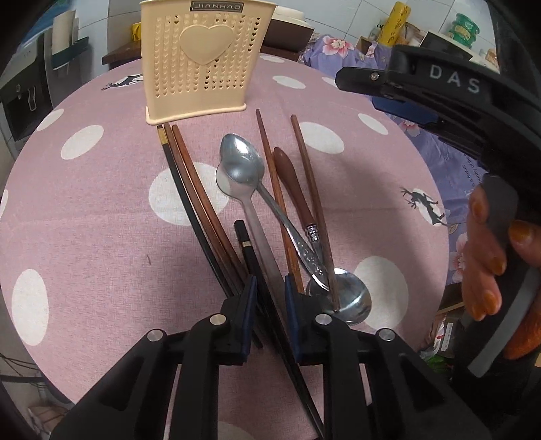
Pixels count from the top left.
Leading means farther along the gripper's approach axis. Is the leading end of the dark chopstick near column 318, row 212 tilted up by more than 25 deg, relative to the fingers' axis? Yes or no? Yes.
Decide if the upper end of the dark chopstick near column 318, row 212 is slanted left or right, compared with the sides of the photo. Left.
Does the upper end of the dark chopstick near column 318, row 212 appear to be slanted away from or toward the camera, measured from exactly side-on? Away.
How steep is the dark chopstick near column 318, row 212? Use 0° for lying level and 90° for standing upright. 2 deg.
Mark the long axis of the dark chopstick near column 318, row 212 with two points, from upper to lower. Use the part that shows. column 292, row 114 and column 337, row 311
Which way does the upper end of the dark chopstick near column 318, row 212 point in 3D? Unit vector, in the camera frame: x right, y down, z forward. (-0.06, -0.83, 0.55)
